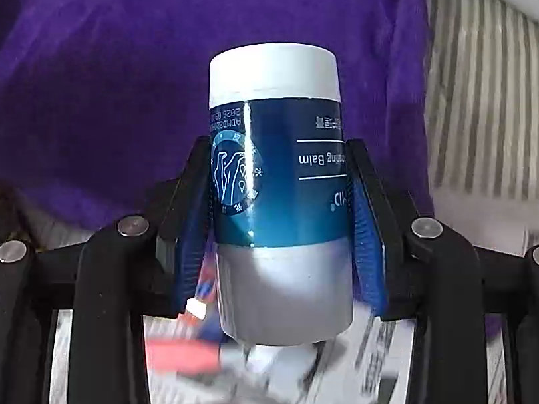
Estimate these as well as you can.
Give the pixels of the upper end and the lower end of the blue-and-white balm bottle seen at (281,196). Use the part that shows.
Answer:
(270,43) and (292,346)
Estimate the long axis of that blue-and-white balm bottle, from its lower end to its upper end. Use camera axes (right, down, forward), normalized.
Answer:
(-0.06, -1.00, 0.05)
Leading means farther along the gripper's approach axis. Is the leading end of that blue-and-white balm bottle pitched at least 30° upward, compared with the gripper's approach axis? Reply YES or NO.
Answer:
YES
